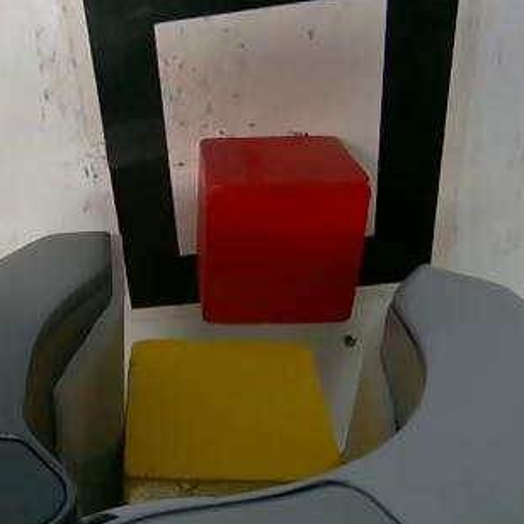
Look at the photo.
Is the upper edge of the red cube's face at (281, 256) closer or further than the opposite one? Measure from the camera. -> Closer.
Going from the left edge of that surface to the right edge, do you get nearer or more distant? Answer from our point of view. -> More distant.
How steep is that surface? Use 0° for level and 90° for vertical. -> 2 degrees.
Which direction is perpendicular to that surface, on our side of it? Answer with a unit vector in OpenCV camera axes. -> [0.11, 0.47, -0.88]
